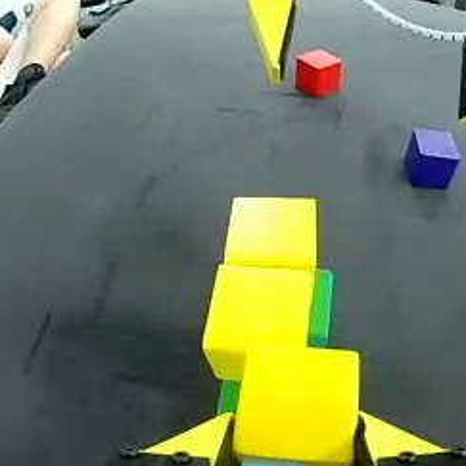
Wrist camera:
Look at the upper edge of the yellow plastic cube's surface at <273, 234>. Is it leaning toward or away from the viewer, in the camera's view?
away from the viewer

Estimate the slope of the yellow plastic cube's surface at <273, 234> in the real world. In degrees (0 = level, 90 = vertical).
2°

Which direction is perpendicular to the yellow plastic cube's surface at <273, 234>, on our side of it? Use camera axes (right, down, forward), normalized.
(-0.10, -0.60, -0.79)

